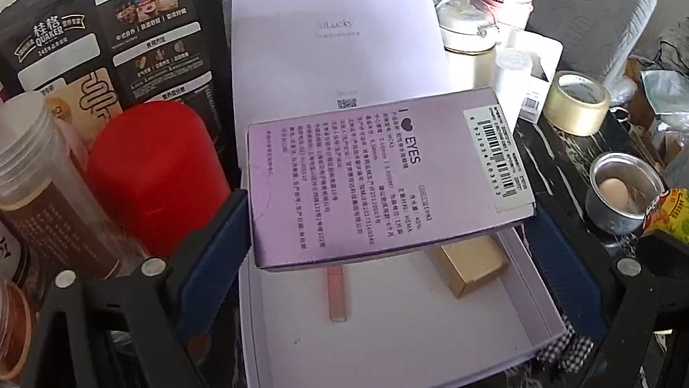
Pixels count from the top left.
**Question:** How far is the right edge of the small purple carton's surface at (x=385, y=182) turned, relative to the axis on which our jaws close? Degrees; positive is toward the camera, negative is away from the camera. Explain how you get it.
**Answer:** Normal (right, down, forward): (-0.10, -0.24, -0.96)
Line between the fingertips: (0.99, 0.02, -0.11)
Result: 0

